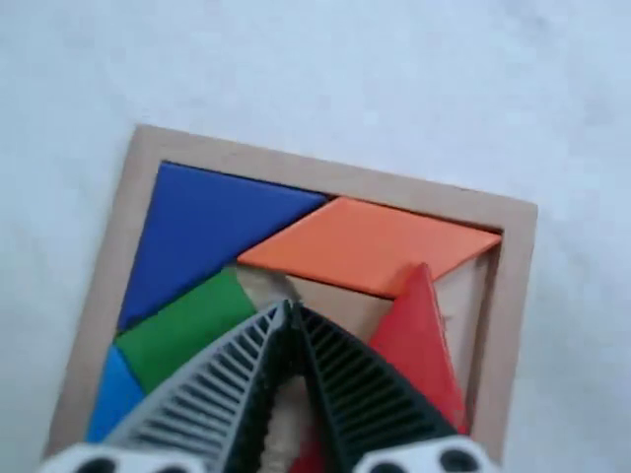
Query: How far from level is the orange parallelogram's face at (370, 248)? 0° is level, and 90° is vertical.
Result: 1 degree
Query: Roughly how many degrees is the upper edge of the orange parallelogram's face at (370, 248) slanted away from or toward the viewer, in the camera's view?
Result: 8 degrees away from the viewer
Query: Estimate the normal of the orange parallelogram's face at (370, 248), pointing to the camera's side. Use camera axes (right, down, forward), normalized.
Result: (0.04, -0.16, -0.99)
